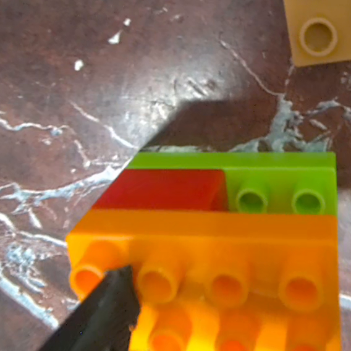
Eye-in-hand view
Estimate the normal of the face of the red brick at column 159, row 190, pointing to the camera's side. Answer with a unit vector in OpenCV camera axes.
[-0.14, -0.88, -0.46]
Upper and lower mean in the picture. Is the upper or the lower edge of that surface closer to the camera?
Lower.
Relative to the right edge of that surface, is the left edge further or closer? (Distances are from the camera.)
Further.
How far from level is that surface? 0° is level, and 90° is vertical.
89°.
